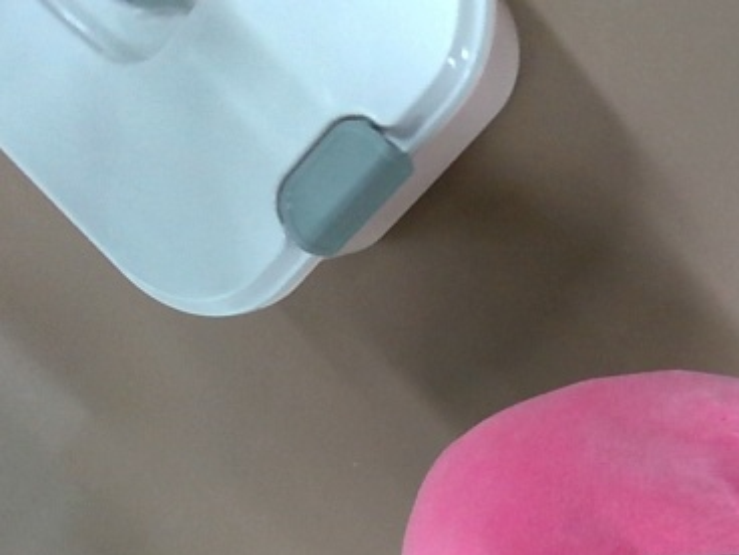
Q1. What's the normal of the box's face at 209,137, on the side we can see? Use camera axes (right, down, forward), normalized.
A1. (-0.48, 0.06, -0.87)

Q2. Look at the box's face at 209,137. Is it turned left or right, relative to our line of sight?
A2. Left.

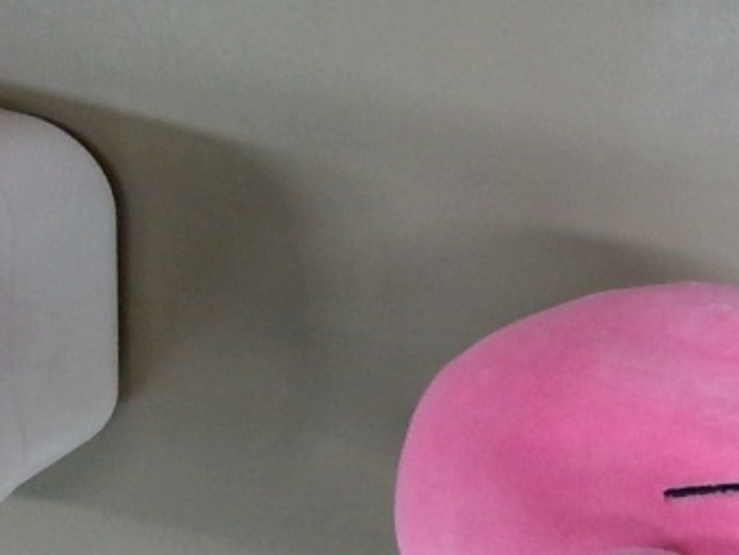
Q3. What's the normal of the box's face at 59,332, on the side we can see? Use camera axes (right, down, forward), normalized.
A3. (0.97, 0.17, -0.18)

